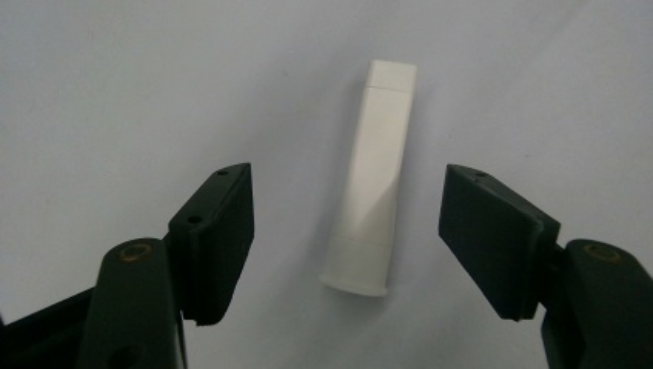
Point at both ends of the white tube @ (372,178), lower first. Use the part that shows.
(353,292) and (391,62)

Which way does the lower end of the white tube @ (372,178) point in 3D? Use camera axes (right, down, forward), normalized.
(-0.18, 0.98, -0.13)

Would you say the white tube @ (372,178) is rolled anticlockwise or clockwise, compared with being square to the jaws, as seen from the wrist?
clockwise

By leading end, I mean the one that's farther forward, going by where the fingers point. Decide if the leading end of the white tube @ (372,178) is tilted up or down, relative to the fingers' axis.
up

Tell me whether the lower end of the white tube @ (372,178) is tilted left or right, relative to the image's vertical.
left

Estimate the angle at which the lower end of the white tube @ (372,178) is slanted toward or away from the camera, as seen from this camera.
11 degrees toward the camera

